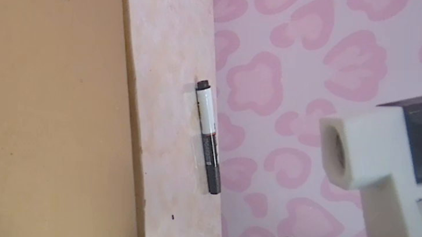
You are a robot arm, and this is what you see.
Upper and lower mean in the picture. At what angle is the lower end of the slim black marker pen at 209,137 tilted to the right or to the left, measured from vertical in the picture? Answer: right by 5°
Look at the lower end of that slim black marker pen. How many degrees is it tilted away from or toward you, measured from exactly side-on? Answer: away by 16°
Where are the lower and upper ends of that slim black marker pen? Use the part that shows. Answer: 214,194 and 203,80
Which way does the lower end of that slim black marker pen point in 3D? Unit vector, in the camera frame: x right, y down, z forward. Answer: [0.12, 0.97, 0.23]
